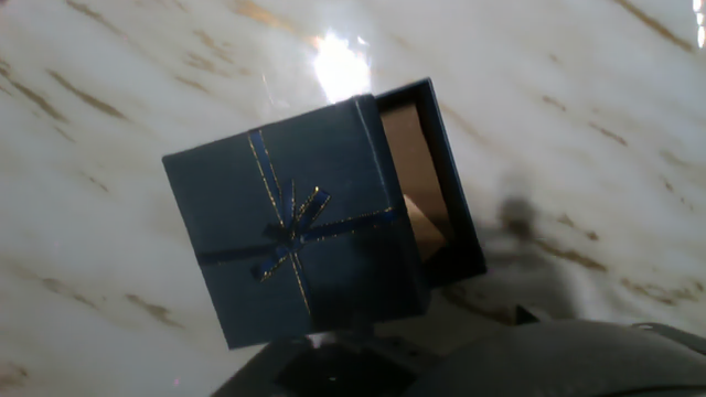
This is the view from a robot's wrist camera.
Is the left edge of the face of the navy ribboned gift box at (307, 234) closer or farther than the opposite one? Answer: farther
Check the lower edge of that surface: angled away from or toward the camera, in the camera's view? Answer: away
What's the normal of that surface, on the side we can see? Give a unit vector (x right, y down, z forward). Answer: x=-0.21, y=0.20, z=-0.96
